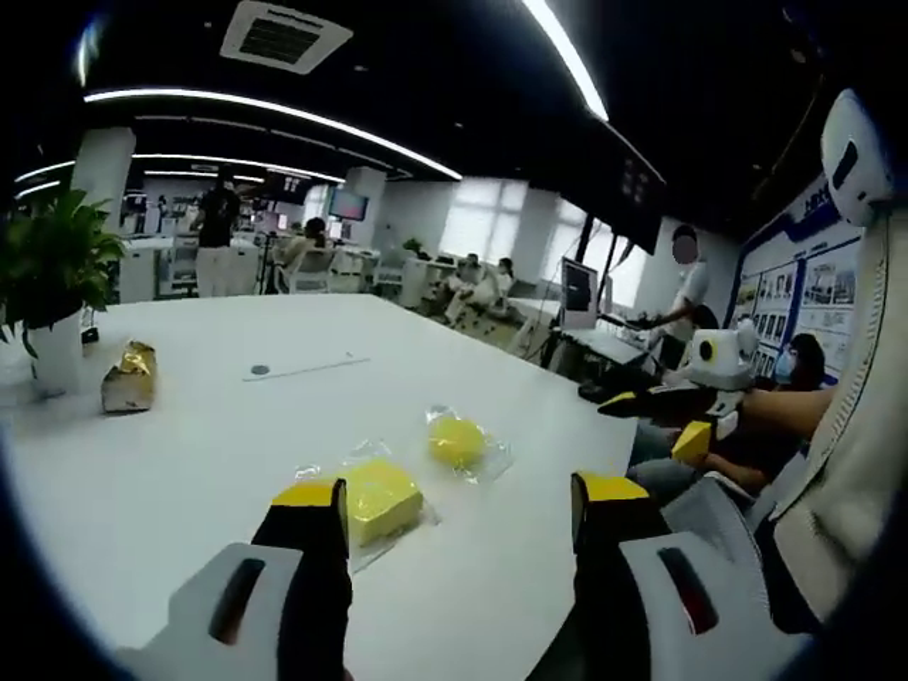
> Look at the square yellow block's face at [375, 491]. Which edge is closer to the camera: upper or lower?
Lower
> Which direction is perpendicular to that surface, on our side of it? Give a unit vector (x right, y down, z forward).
[0.22, -0.93, -0.28]
